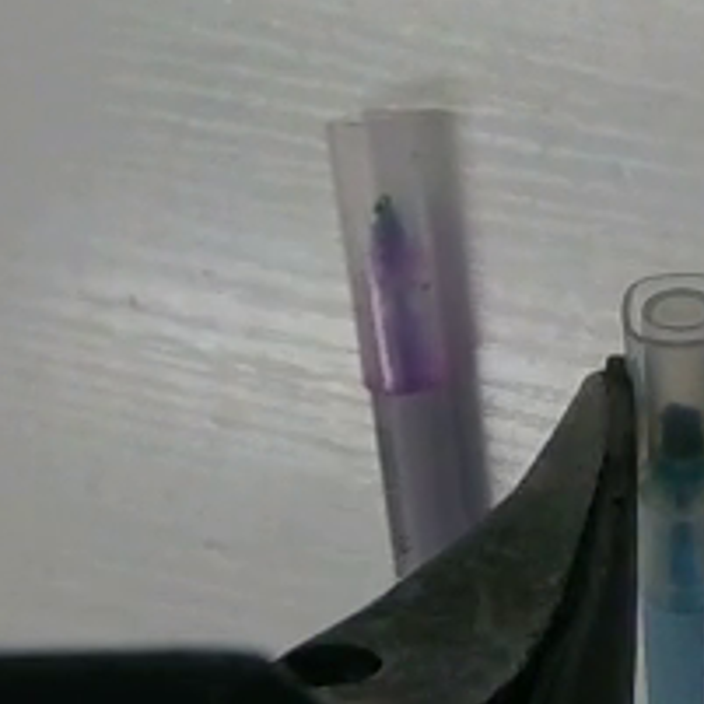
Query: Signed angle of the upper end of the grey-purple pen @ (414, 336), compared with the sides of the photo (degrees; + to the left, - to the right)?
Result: 7
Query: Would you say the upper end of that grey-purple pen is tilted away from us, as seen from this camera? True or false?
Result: false
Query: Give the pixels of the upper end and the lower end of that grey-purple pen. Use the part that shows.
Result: (387, 109) and (443, 567)
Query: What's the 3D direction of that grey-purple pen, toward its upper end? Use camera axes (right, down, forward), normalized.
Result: x=-0.13, y=-0.96, z=-0.23
